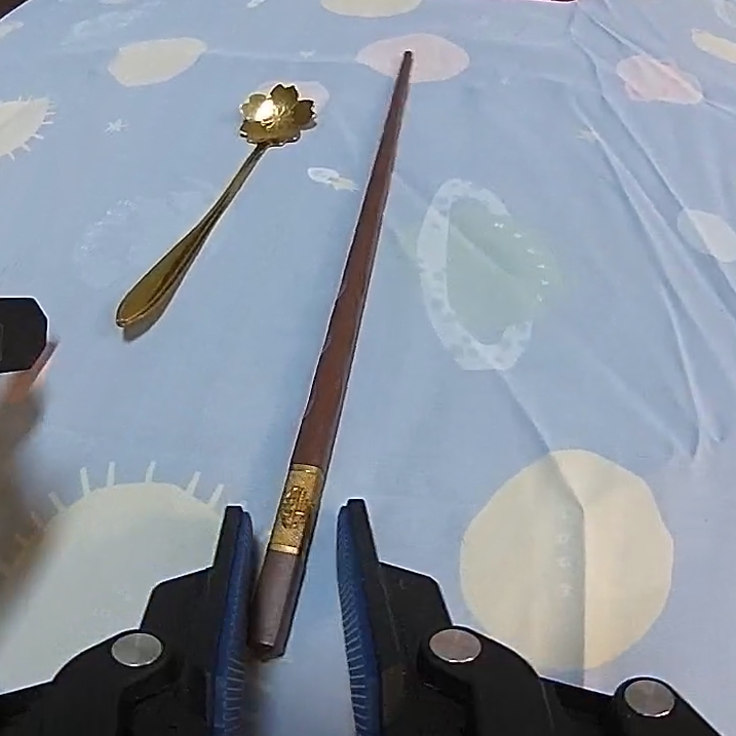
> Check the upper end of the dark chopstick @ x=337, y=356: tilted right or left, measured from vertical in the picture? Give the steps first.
Ends: upper x=408, y=54; lower x=260, y=658
Result: Right
